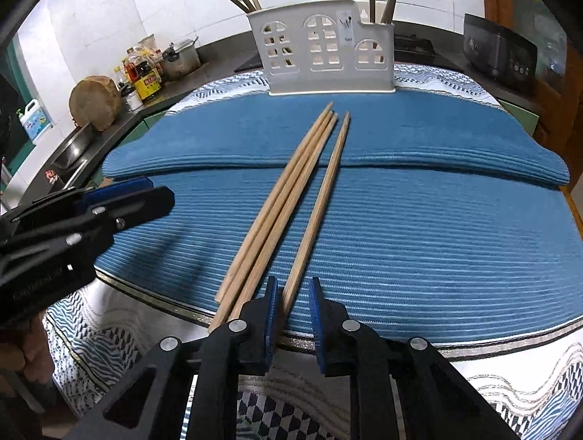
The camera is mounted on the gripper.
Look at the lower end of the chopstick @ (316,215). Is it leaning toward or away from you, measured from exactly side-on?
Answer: toward
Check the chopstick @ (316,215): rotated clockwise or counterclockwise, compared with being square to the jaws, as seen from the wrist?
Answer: CW
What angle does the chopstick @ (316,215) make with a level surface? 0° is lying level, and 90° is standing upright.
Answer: 4 degrees
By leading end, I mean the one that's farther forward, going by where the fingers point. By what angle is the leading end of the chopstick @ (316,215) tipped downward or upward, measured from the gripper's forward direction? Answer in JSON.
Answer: {"direction": "up", "degrees": 47}
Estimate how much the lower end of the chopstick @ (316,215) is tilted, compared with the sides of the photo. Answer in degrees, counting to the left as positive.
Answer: 19
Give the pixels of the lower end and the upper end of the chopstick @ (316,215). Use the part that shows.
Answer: (280,318) and (349,112)
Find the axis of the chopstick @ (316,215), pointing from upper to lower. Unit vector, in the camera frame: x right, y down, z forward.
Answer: (-0.33, 0.81, -0.48)
